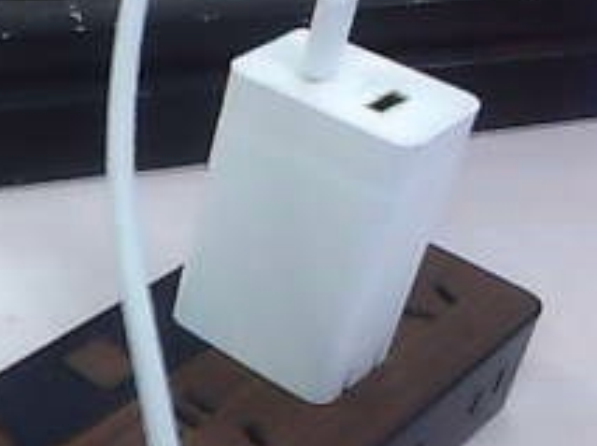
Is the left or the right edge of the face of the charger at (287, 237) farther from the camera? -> The left edge.
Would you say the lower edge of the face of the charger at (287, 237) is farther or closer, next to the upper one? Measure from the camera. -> Farther.
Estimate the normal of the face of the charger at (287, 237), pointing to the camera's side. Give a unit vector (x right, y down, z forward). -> (-0.54, 0.30, -0.78)
